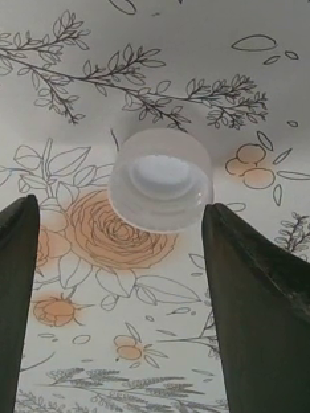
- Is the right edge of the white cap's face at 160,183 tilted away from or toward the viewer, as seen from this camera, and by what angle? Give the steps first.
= Normal (right, down, forward): x=-0.02, y=0.49, z=-0.87
Result: 0°.
